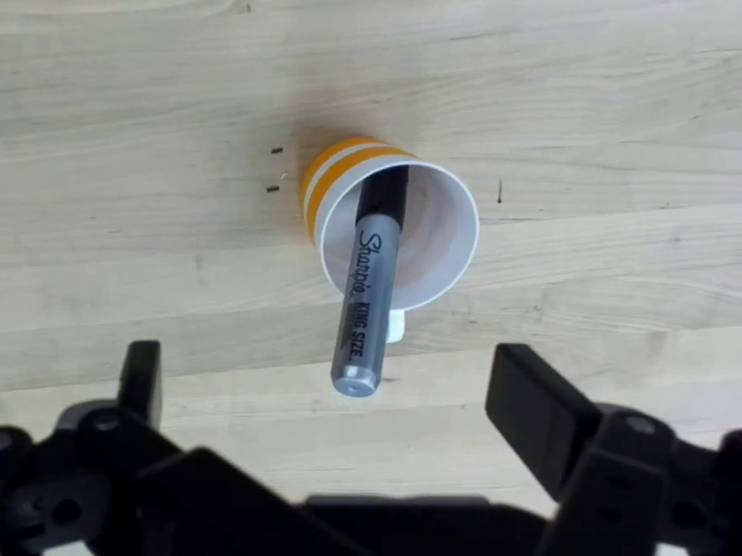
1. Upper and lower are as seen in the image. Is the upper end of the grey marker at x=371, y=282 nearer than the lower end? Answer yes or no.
No
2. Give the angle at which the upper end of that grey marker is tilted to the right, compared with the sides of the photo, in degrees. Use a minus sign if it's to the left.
9
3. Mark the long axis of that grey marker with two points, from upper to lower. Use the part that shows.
x=390, y=165 and x=353, y=396
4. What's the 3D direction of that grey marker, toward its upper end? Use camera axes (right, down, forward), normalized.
x=0.12, y=-0.81, z=0.58
